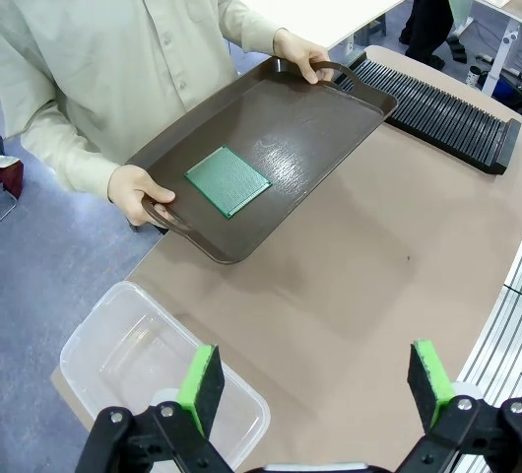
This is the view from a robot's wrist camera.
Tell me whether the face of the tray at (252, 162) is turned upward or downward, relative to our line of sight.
upward
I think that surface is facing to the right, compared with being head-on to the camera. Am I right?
no
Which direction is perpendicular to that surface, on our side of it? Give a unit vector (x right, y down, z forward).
x=-0.21, y=-0.49, z=-0.85
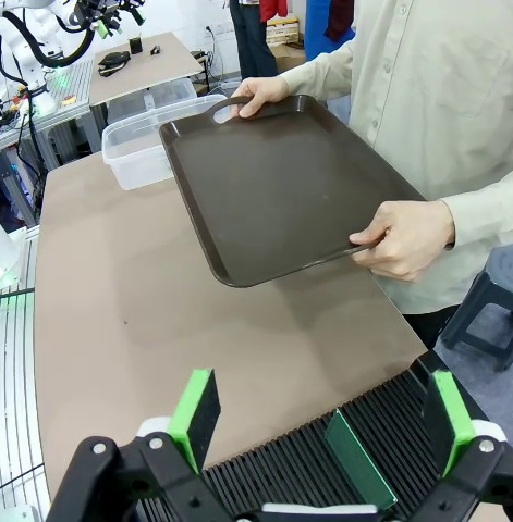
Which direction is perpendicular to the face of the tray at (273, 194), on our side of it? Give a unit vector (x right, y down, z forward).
x=-0.03, y=-0.67, z=-0.74
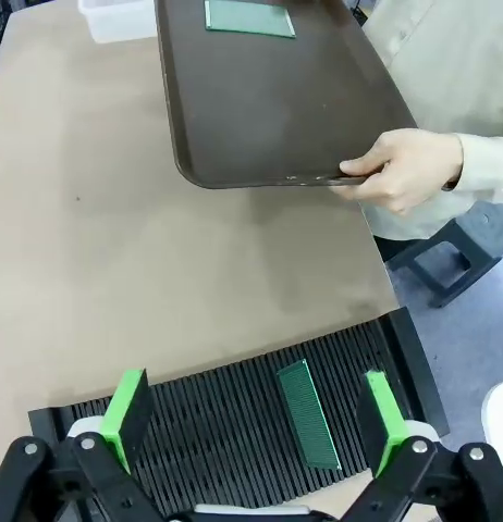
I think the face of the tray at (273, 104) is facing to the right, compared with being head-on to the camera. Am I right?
yes
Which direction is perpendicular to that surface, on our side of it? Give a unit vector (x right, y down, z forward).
x=0.24, y=-0.35, z=-0.91
